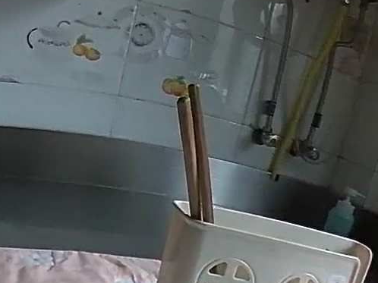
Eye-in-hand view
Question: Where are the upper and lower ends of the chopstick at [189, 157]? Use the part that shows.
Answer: [182, 95] and [195, 219]

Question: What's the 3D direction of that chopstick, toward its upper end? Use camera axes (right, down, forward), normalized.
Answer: (-0.07, -0.89, -0.45)

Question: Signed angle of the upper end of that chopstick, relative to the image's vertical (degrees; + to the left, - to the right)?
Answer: 6

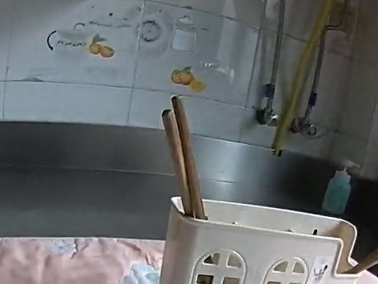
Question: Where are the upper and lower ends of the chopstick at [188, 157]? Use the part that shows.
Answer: [176, 95] and [200, 220]

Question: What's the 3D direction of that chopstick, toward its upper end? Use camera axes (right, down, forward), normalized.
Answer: (-0.16, -0.89, -0.43)

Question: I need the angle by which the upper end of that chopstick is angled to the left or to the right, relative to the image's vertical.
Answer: Left by 11°.

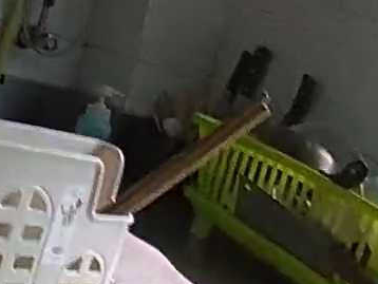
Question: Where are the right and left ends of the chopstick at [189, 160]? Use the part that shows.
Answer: [267, 104] and [109, 215]

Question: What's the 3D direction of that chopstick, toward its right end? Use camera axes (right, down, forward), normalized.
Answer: (0.82, -0.57, 0.01)

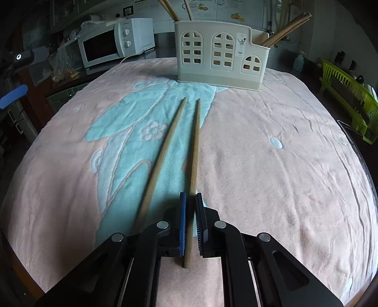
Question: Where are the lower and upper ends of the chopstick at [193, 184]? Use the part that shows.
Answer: [185, 268] and [198, 98]

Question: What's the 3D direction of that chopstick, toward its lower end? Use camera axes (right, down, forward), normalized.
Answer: (-0.08, 0.77, -0.64)

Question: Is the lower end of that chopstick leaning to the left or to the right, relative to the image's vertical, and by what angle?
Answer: Left by 4°.

